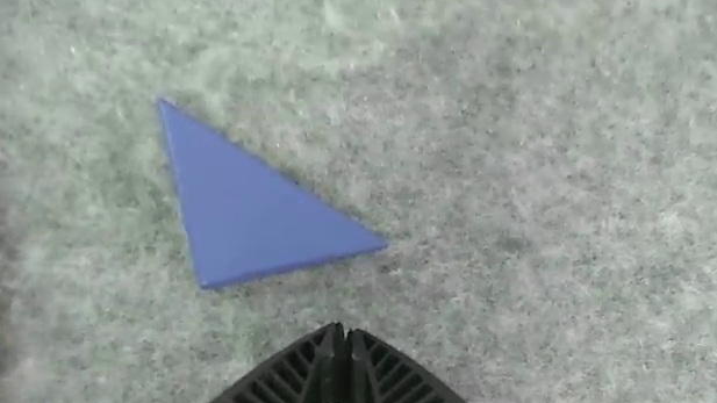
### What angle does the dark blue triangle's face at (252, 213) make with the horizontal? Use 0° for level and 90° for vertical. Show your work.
Normal (right, down, forward): x=0.15, y=-0.19, z=-0.97
Up: x=0.16, y=-0.19, z=-0.97
Result: 1°

